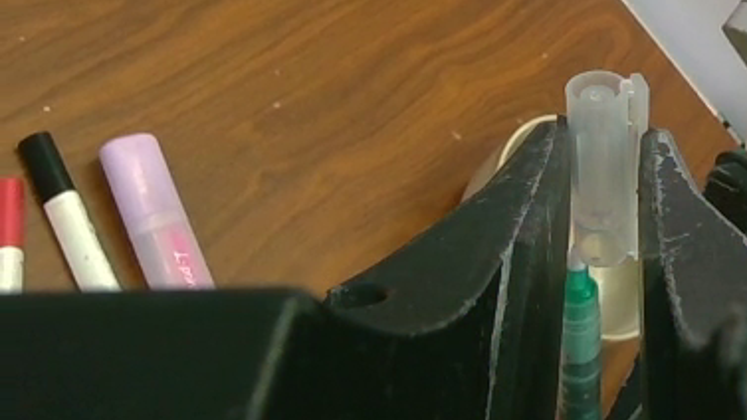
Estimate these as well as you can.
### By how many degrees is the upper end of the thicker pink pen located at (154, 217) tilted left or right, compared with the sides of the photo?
20 degrees left.

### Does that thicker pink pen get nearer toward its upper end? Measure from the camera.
Nope.

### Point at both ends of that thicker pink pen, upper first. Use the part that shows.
(124, 136) and (184, 299)

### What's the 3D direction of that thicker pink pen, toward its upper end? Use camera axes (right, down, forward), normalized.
x=-0.41, y=-0.91, z=0.12

